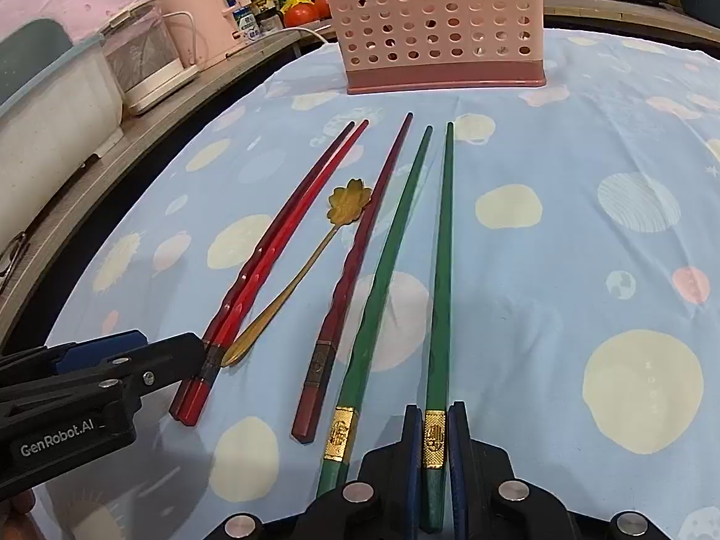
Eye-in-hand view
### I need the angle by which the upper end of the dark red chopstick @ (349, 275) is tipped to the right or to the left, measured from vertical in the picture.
19 degrees to the right

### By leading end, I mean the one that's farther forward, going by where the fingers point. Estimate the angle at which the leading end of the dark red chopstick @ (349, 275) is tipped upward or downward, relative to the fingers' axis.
41 degrees upward

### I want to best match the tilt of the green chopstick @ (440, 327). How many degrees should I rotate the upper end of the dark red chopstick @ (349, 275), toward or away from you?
Turn it 3 degrees away from me

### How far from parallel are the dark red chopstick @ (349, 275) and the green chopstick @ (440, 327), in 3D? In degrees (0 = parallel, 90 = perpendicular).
4 degrees

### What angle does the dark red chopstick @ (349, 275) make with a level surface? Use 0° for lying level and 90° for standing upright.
1 degree

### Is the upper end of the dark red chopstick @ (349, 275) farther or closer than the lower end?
Farther

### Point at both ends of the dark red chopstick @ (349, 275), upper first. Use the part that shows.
(410, 113) and (300, 442)

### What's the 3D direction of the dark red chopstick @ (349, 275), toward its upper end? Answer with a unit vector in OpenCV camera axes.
(0.23, -0.74, 0.63)

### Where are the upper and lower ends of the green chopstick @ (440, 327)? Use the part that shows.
(450, 122) and (429, 532)

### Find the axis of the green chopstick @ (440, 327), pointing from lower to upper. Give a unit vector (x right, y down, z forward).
(0.17, -0.73, 0.66)

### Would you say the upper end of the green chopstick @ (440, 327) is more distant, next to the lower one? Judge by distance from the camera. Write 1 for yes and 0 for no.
1

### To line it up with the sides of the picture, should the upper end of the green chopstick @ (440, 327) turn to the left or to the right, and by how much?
Turn it 3 degrees to the left

